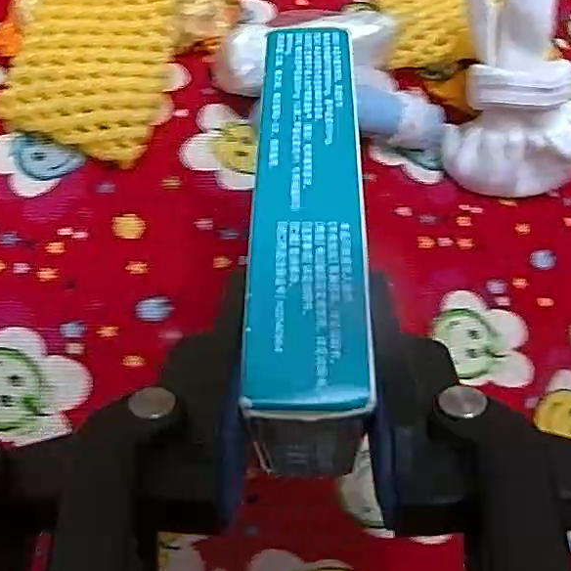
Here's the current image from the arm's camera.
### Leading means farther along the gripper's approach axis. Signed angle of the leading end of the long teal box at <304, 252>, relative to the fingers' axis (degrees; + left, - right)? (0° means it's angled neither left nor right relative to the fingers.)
0

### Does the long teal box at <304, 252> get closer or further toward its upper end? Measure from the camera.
Further.

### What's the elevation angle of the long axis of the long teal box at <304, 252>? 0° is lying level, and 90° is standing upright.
3°.

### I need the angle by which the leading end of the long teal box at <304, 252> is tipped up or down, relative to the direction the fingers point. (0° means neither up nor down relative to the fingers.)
Up by 32°.

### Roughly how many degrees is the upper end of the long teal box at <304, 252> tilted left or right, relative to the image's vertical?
0°.

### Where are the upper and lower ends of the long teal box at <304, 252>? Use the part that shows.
<305, 27> and <305, 475>

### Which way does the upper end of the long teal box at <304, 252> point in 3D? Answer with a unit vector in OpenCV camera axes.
[0.02, -0.88, 0.48]

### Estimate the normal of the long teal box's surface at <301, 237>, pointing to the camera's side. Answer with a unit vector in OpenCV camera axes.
[-0.05, -0.48, -0.87]

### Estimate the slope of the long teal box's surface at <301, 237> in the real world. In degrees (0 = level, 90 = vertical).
15°.

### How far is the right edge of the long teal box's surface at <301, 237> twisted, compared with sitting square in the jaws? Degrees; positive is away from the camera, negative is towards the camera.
-2

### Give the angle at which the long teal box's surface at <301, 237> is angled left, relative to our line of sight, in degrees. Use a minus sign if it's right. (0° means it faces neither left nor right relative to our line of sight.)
2

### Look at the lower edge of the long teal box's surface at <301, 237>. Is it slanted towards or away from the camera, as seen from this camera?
Towards.

